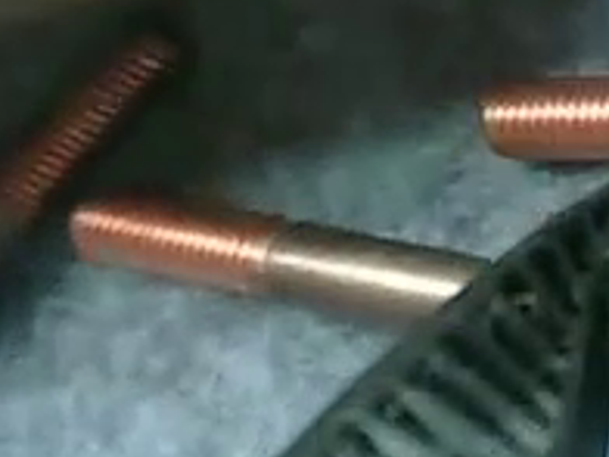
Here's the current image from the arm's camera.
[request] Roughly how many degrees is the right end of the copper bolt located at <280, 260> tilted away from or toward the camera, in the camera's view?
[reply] 36 deg toward
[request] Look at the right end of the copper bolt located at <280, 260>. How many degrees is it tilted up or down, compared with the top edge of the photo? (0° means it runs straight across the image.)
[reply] 11 deg down
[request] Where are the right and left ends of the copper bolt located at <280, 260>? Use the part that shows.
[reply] <472, 298> and <70, 219>
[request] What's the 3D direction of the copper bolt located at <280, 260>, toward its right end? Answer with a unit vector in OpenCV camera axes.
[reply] [0.80, 0.19, -0.57]
